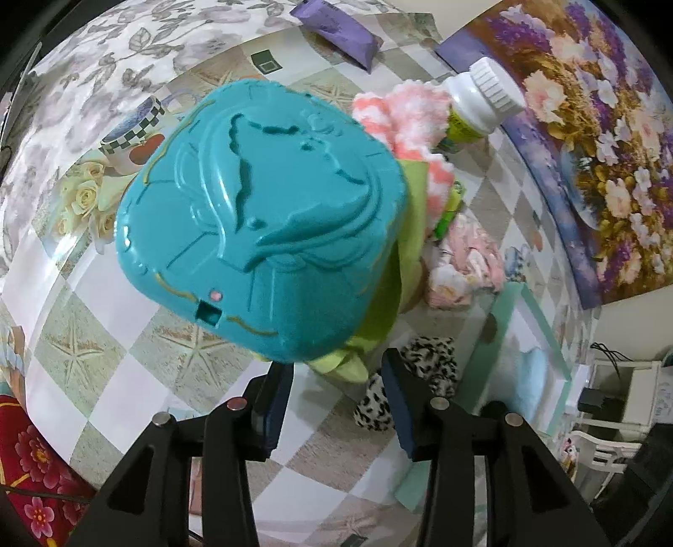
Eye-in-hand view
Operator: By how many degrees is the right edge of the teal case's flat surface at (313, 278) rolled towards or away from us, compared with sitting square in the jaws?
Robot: 19° away.
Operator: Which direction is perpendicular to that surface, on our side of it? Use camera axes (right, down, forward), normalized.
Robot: x=0.35, y=-0.03, z=-0.94
